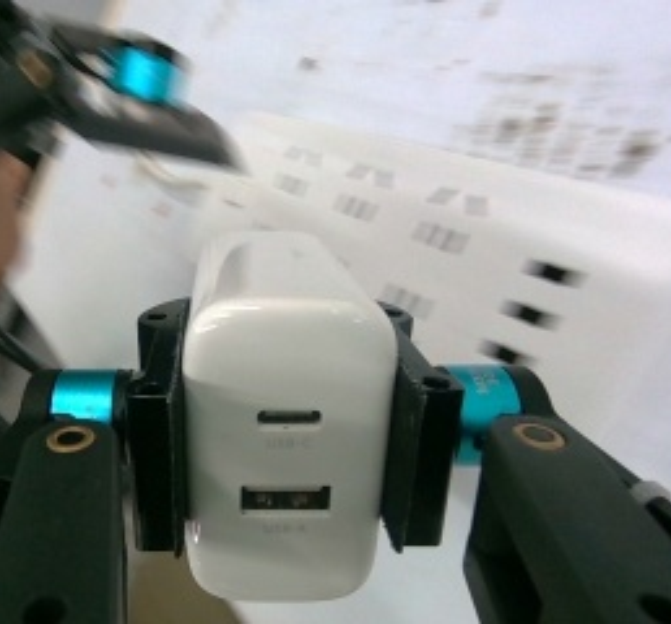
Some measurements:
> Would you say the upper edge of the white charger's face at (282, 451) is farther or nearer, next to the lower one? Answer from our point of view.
nearer
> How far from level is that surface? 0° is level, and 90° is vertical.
57 degrees
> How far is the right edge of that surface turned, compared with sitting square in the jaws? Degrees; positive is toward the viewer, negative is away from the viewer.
1
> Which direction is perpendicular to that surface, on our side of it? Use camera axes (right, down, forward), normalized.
(0.19, 0.30, -0.94)
